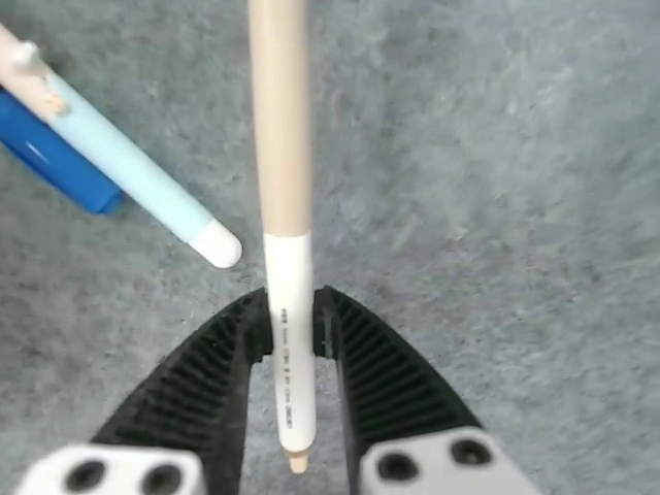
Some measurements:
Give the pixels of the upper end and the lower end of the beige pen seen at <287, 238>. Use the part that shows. <273, 0> and <301, 472>
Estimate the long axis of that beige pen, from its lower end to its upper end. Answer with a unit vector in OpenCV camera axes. x=-0.01, y=-0.89, z=-0.46
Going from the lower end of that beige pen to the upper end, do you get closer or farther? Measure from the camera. closer
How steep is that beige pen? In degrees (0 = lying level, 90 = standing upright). 6 degrees
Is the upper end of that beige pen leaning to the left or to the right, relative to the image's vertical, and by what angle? to the left by 3 degrees
